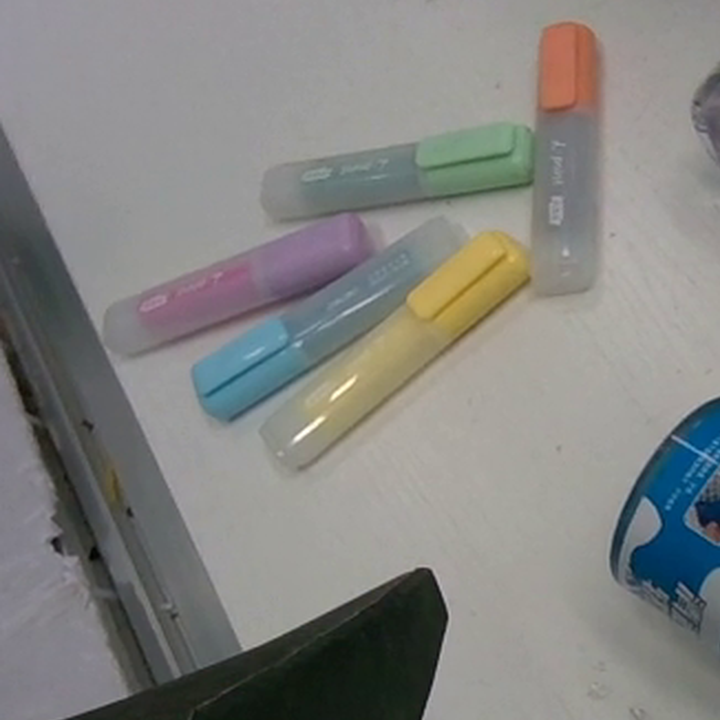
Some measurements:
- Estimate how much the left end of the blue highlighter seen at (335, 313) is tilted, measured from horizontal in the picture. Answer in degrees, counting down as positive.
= 34
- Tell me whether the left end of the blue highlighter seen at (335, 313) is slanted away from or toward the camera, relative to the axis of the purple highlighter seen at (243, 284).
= toward
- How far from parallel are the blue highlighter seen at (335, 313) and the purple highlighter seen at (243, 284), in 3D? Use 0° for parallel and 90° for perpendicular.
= 20 degrees
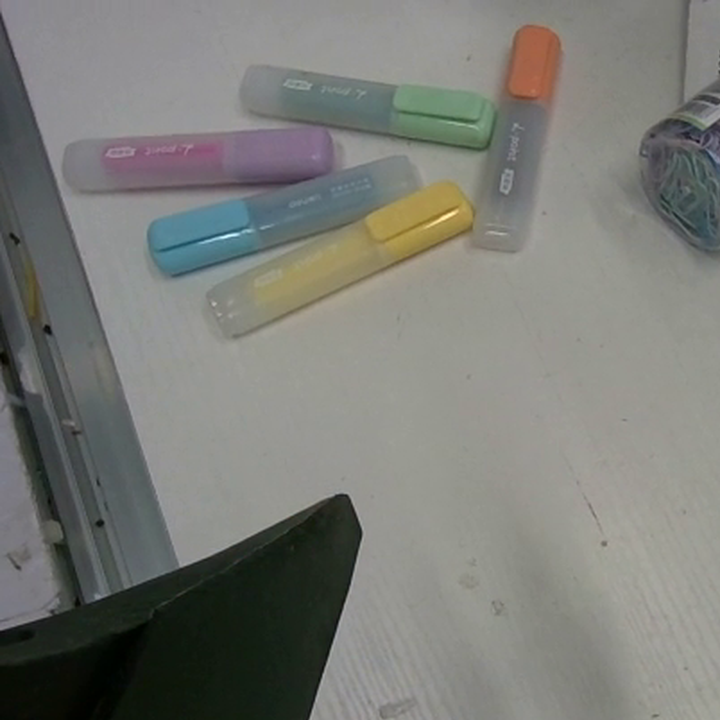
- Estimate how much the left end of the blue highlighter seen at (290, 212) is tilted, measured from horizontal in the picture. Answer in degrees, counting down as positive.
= 17
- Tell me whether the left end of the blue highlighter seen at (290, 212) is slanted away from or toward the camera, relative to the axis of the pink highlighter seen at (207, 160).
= toward
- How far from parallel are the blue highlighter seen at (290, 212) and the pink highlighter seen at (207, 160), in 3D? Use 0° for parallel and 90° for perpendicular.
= 21 degrees
